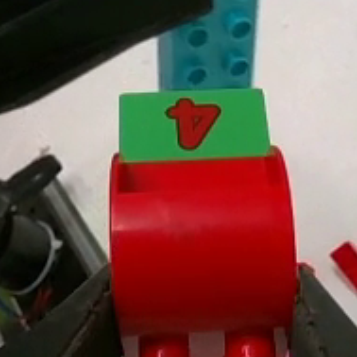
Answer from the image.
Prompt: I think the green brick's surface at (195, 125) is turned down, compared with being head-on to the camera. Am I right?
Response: no

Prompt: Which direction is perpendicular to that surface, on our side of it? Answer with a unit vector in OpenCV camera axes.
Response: x=0.03, y=-0.65, z=-0.76

